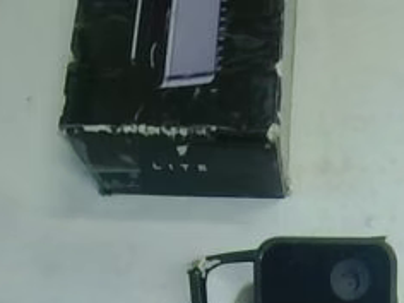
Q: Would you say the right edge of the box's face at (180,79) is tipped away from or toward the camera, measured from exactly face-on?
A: toward
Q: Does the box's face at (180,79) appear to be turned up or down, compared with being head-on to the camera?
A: up
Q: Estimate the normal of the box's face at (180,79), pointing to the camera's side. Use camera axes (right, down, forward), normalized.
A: (-0.21, -0.59, -0.78)
